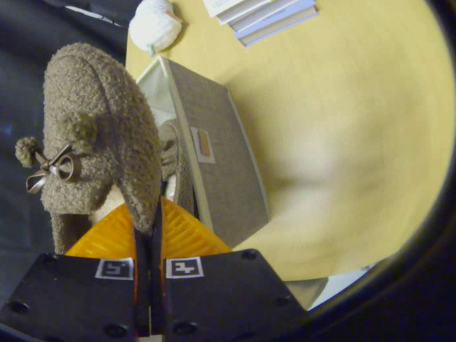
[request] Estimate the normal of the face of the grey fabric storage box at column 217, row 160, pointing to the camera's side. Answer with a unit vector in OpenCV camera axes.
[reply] (0.86, -0.28, -0.43)
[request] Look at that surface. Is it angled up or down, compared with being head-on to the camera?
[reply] Up.
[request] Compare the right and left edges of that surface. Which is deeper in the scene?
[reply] Right.
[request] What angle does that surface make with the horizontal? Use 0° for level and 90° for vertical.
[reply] 86 deg.
